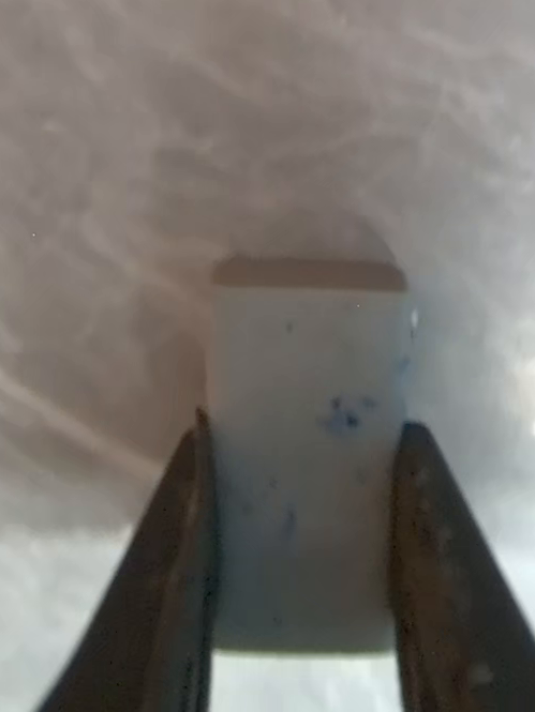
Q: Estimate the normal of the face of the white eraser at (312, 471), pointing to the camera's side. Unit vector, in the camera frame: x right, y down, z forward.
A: (-0.09, 0.35, -0.93)
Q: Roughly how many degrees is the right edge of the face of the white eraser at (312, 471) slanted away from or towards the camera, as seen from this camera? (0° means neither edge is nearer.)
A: 2° towards
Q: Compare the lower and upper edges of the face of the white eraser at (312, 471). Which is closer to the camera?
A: Upper
